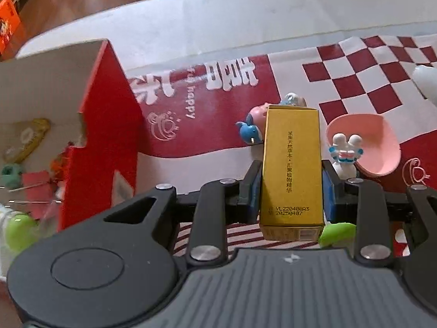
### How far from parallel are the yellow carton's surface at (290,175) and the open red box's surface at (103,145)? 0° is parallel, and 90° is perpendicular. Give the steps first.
Normal (right, down, forward): x=-0.22, y=-0.40, z=-0.89
Other normal: x=0.99, y=-0.13, z=-0.10
Result: 86°.

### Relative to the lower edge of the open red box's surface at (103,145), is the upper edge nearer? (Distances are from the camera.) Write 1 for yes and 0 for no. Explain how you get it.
Normal (right, down, forward): x=0.99, y=-0.13, z=-0.10
Result: 0

